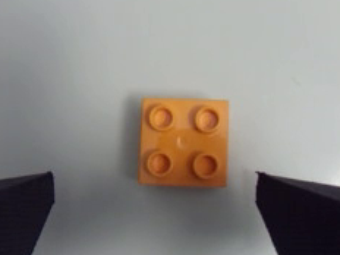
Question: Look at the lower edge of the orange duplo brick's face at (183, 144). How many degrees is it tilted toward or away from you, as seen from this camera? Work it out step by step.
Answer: Normal (right, down, forward): x=-0.06, y=-0.10, z=-0.99
Result: 3° toward me

